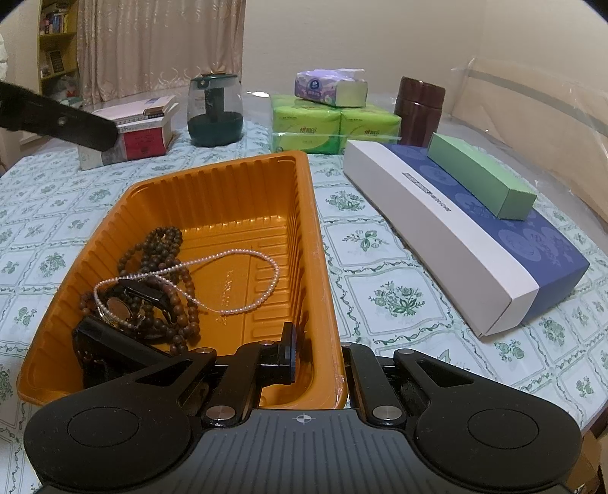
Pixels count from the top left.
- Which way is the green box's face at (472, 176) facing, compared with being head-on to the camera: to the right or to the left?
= to the left
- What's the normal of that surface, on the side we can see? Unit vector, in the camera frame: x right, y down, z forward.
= x=-0.96, y=-0.03, z=-0.27
